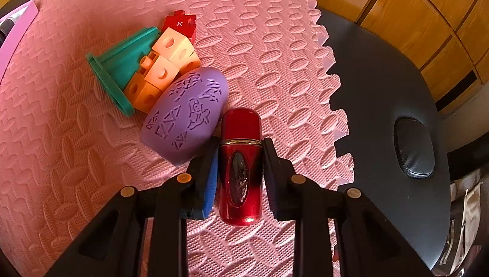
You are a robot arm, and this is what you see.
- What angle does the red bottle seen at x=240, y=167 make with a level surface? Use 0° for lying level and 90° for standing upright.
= 6 degrees.
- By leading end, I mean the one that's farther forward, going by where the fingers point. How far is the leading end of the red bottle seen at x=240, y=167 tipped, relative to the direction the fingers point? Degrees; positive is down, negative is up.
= -49
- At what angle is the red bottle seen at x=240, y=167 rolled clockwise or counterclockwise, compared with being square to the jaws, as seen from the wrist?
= 4 degrees clockwise.
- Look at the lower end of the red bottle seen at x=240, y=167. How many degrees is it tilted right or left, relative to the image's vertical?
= 3 degrees left.
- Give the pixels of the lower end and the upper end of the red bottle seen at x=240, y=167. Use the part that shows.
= x=237, y=226 and x=243, y=108
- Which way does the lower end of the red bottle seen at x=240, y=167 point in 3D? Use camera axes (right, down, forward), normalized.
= x=-0.04, y=0.98, z=-0.21
